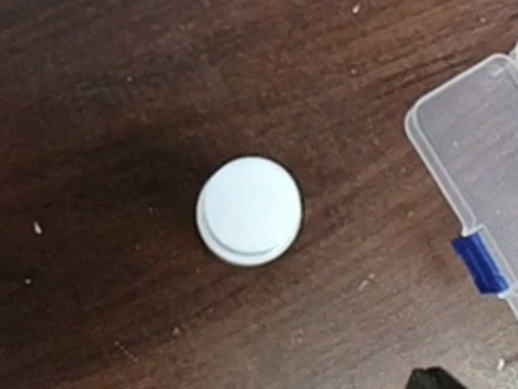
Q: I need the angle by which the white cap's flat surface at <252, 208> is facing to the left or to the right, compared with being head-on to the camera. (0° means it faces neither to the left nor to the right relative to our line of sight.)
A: 3° right
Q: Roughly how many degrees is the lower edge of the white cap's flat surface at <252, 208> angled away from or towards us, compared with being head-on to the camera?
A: 6° towards
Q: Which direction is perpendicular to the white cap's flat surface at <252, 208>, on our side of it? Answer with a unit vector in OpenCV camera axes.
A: x=0.07, y=-0.13, z=-0.99
